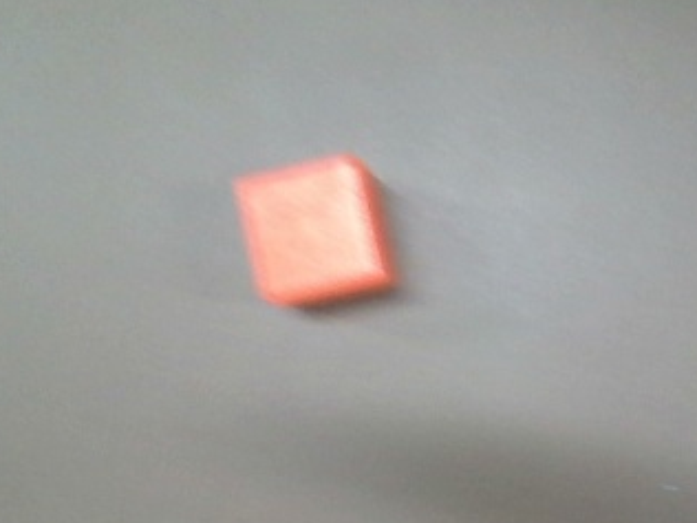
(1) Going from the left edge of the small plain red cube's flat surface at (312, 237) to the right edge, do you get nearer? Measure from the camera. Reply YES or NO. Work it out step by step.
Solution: Normal (right, down, forward): (-0.20, 0.00, -0.98)
Result: YES
